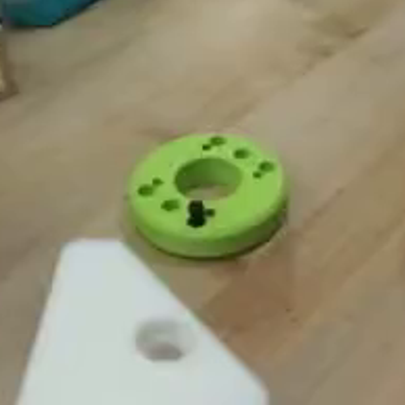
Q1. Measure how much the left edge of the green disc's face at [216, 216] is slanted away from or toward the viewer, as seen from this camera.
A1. 5° away

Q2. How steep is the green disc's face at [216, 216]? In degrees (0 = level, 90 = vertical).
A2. 1°

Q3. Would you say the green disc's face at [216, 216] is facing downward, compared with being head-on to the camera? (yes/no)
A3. no

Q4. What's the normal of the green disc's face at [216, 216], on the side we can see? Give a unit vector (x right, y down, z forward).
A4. x=-0.08, y=-0.74, z=-0.67

